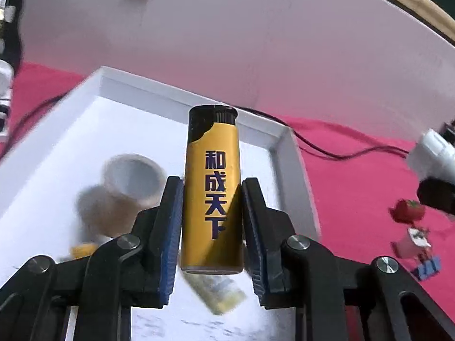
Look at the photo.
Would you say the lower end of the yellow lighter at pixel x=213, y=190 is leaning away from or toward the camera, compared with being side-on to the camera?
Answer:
toward
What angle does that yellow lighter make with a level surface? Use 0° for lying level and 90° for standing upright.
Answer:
19°
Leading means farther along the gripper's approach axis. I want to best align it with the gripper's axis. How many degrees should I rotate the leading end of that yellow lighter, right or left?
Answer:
0°
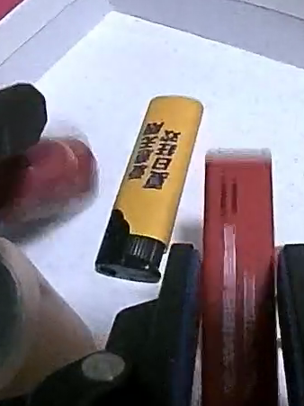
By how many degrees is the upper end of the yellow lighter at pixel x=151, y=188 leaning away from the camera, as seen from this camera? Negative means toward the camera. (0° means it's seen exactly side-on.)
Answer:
30
